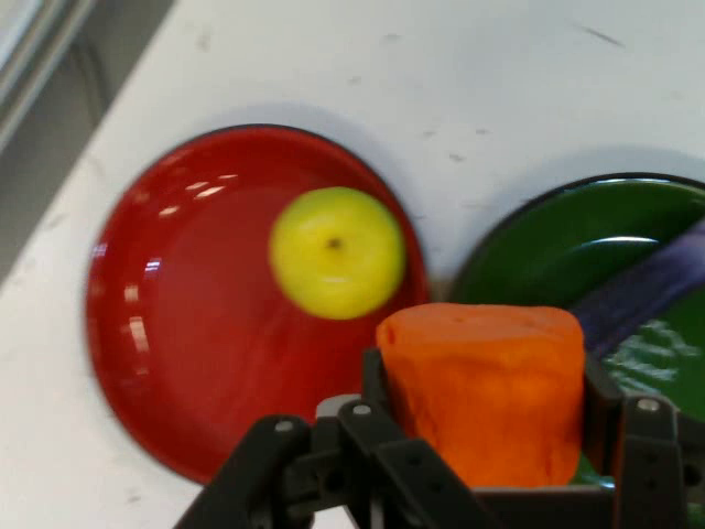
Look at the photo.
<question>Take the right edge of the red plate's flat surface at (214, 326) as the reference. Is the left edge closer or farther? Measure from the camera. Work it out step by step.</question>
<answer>Normal (right, down, forward): [-0.20, -0.15, -0.97]
Result: Farther</answer>
